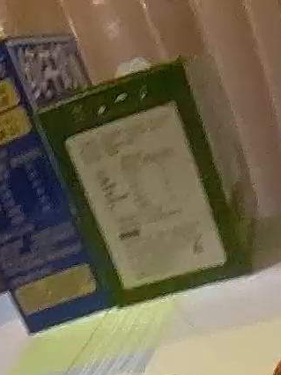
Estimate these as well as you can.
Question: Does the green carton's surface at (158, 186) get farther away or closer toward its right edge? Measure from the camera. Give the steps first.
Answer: Normal (right, down, forward): [-0.19, 0.24, -0.95]
Result: Closer.

